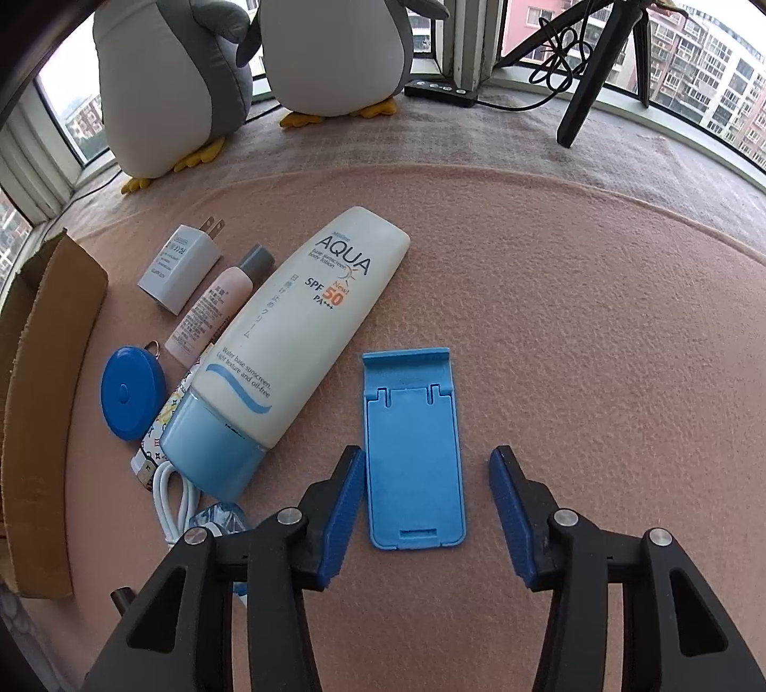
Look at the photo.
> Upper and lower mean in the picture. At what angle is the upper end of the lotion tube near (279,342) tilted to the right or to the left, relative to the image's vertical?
Right by 35°.
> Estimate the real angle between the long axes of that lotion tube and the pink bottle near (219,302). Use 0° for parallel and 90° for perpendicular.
4°.
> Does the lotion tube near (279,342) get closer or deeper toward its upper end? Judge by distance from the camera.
Deeper.
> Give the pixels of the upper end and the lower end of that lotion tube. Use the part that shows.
(384,215) and (193,483)
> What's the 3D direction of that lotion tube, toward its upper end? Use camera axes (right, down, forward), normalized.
[0.51, -0.79, 0.34]
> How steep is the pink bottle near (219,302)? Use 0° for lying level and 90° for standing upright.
6°.
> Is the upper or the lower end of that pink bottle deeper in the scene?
Upper.
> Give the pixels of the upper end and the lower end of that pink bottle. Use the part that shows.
(269,252) and (174,357)
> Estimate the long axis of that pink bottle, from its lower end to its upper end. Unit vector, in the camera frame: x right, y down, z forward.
[0.56, -0.74, 0.37]
